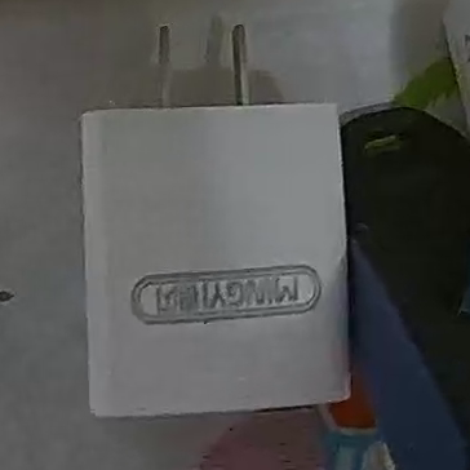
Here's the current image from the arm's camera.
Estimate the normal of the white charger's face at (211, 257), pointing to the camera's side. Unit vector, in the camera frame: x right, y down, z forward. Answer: x=0.13, y=-0.01, z=-0.99
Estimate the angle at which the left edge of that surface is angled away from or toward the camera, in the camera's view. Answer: toward the camera by 6 degrees
